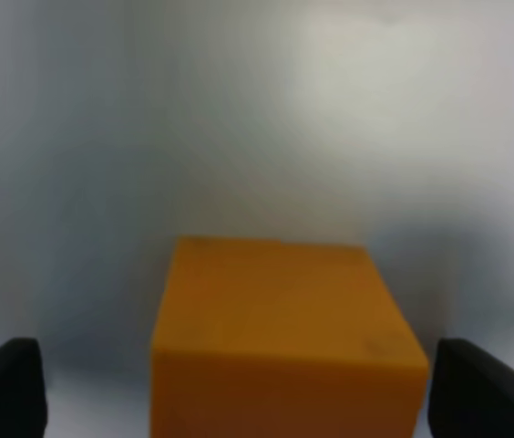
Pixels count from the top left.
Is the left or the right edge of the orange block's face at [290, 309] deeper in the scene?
The right edge.
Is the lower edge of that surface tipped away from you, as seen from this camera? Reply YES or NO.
NO
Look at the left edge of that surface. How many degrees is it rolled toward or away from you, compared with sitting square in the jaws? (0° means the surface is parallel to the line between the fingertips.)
Toward me by 4 deg.
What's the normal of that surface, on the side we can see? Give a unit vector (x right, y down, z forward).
x=0.09, y=-0.92, z=-0.38
